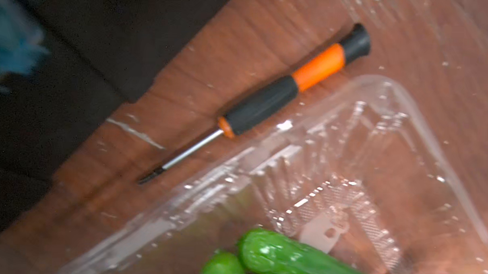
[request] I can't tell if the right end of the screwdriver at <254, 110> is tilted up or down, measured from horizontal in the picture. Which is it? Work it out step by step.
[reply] Ends: right <369, 36>; left <138, 184>
Result: Up.
